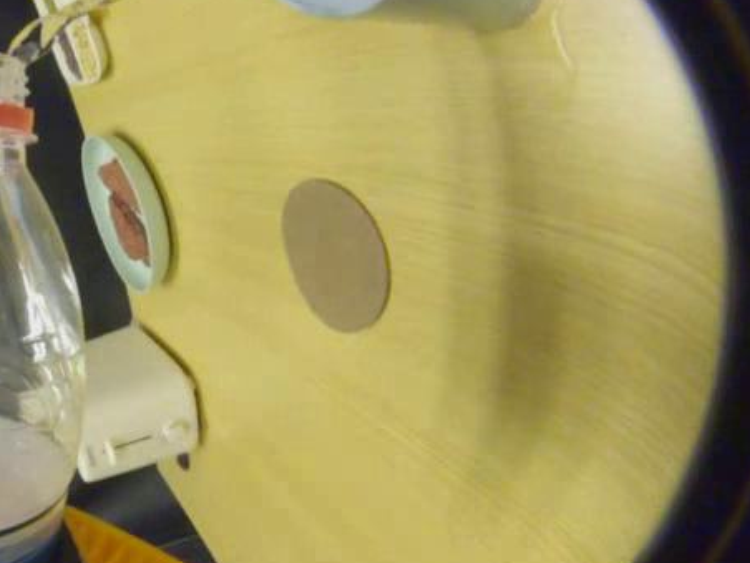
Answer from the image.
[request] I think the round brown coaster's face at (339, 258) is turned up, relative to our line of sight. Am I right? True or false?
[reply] false
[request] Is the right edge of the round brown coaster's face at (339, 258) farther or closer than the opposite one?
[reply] closer
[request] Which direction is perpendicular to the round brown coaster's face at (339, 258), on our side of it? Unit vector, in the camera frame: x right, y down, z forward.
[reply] (-0.72, 0.22, -0.66)
